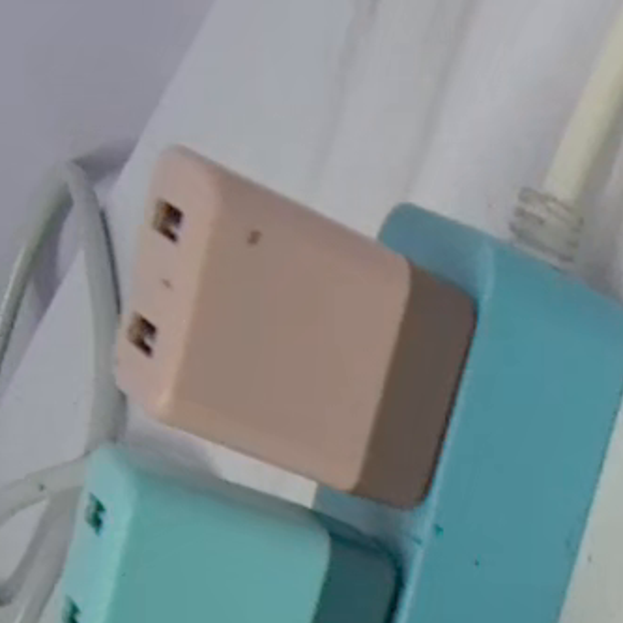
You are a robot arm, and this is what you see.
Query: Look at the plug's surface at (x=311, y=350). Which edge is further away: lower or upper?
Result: the lower edge
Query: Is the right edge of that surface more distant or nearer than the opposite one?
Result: more distant
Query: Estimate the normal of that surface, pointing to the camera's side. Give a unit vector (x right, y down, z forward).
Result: (0.31, 0.17, -0.94)
